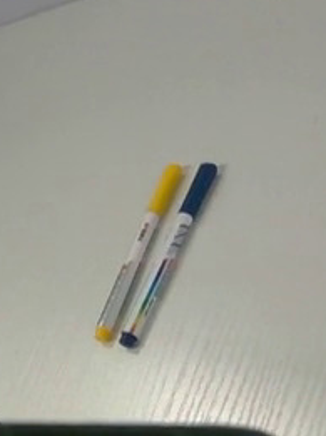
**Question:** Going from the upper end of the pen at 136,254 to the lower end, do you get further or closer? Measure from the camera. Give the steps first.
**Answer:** Ends: lower 98,340; upper 176,164
Axis, upper to lower (right, down, forward): [-0.33, 0.82, -0.46]
Result: Closer

